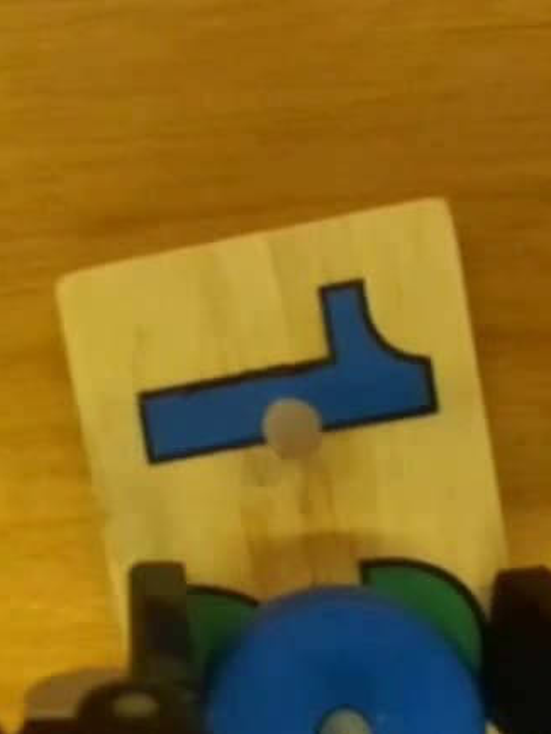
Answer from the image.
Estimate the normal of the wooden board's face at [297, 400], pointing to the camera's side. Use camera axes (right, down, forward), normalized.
x=0.02, y=-0.07, z=-1.00
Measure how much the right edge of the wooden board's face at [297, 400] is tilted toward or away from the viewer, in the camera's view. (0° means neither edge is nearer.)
Away by 2 deg
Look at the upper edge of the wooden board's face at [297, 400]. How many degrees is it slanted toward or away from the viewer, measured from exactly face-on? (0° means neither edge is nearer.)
Away by 3 deg
